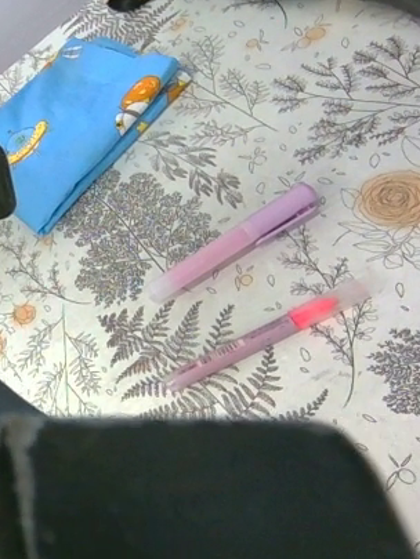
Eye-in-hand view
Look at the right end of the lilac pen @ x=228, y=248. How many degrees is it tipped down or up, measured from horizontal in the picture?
32 degrees up
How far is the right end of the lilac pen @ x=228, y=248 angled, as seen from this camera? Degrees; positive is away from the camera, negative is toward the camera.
4
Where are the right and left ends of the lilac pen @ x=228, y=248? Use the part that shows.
x=316, y=193 and x=148, y=297
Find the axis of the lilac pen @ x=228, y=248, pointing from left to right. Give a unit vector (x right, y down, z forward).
x=0.82, y=-0.57, z=0.03
